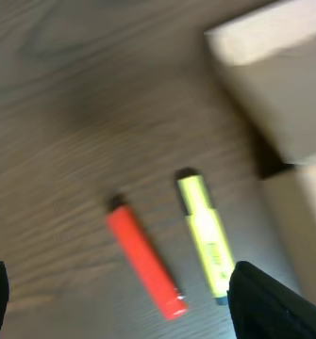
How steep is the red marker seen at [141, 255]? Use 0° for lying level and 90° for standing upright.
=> 8 degrees.
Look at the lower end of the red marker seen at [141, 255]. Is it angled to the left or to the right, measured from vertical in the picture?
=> Right.
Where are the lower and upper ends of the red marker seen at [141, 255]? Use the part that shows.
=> [177, 317] and [109, 200]
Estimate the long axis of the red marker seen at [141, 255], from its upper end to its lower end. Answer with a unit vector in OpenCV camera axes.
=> [0.53, 0.80, -0.27]
